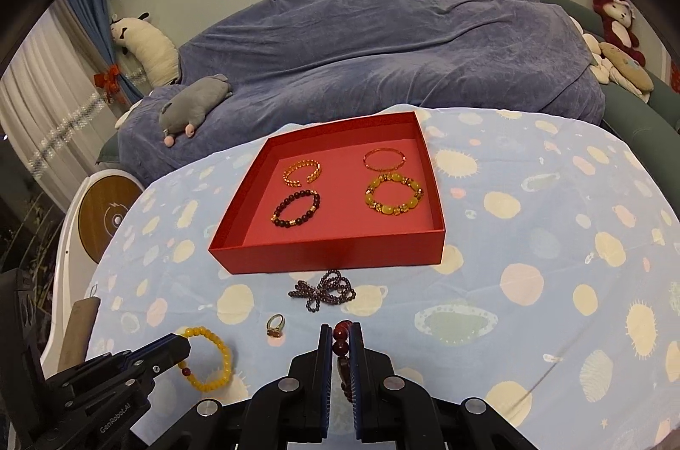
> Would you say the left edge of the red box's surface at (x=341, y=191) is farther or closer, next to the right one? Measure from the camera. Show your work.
Normal (right, down, forward): (-0.25, -0.65, -0.71)
Result: farther
